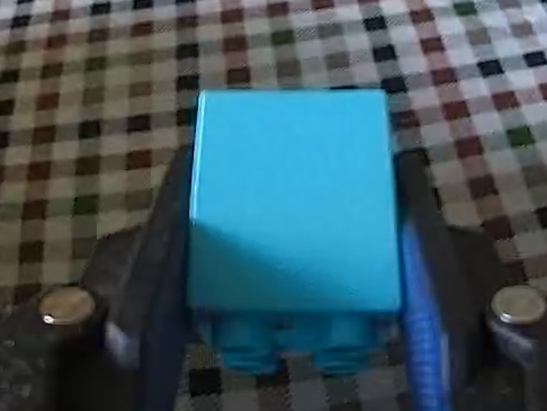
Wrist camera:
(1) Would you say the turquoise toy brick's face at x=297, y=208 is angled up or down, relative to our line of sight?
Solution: Up.
